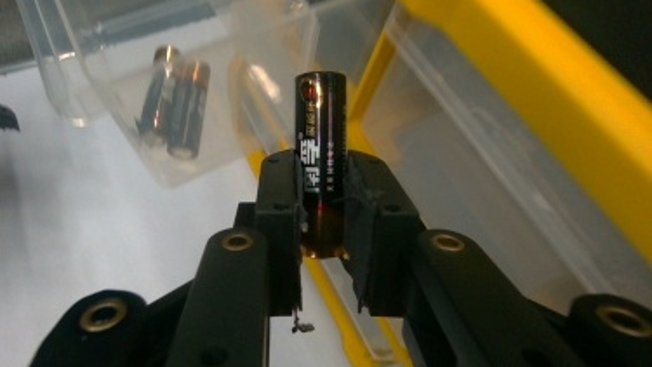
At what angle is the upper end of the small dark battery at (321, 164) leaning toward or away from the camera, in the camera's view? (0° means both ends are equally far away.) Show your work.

Ends: upper (317, 72); lower (325, 256)
Axis, lower to upper (right, down, forward): (-0.04, -0.99, -0.12)
Result: Toward by 4 degrees.

